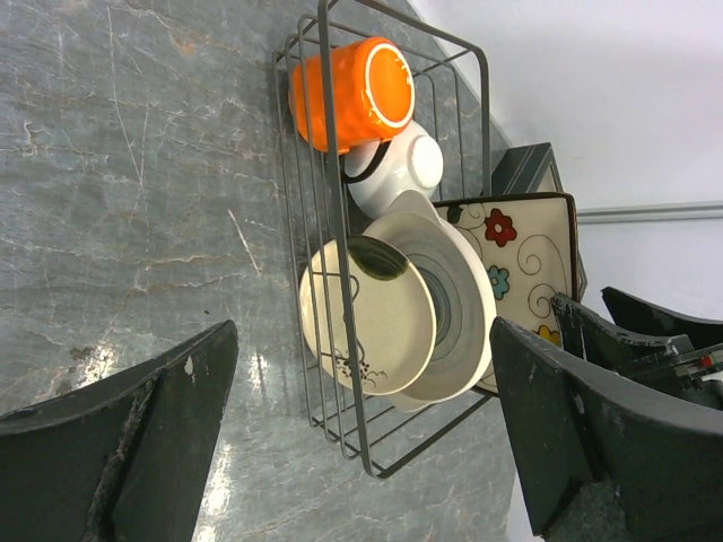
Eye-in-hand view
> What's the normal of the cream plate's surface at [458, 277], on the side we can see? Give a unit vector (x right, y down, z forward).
(-0.75, 0.15, -0.64)
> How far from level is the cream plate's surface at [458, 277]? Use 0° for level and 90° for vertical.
84°.
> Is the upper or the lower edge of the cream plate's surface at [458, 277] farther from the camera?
The lower edge.
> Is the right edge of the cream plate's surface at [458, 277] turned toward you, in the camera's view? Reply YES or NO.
YES
